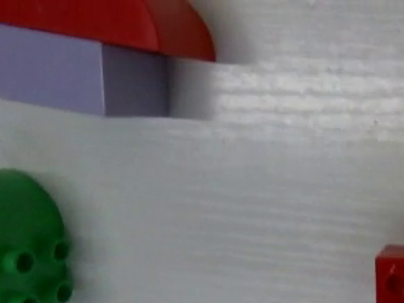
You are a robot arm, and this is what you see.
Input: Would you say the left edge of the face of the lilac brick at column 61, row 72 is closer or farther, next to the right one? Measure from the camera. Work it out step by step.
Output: Normal (right, down, forward): x=-0.48, y=0.11, z=-0.87
Result: Farther
